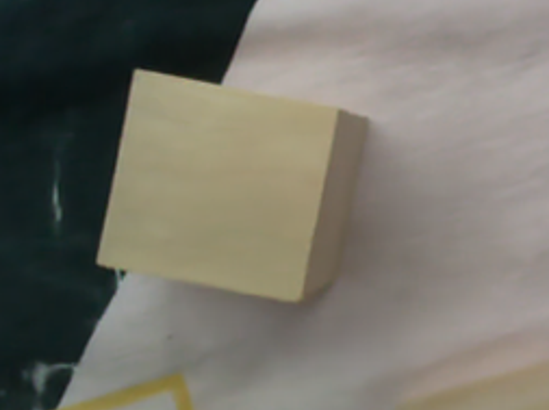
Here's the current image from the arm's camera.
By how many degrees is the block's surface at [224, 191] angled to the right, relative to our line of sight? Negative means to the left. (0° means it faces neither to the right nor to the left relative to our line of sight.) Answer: -16
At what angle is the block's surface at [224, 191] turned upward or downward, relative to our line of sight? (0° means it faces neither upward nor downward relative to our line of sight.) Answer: 0°
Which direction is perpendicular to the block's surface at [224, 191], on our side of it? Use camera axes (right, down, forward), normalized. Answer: (-0.23, 0.02, -0.97)
